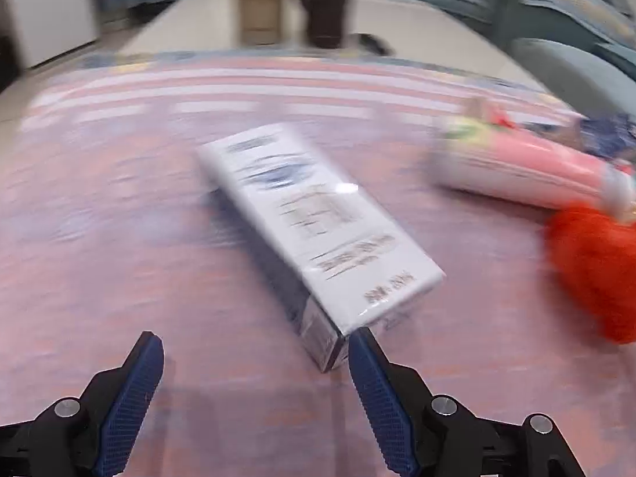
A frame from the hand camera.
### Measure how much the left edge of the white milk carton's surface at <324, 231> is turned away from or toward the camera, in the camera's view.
10 degrees toward the camera

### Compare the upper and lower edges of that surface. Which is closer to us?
the lower edge

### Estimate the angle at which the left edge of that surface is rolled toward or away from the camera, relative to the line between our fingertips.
1 degree away from the camera

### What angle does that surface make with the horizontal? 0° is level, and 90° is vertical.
1 degree

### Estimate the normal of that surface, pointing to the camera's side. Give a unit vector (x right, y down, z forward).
(0.12, -0.65, -0.75)

